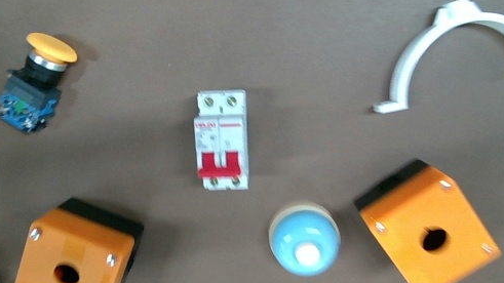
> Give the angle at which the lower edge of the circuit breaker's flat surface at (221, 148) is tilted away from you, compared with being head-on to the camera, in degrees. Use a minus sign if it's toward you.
4
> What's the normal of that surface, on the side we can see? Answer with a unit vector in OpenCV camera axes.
x=-0.03, y=0.05, z=-1.00
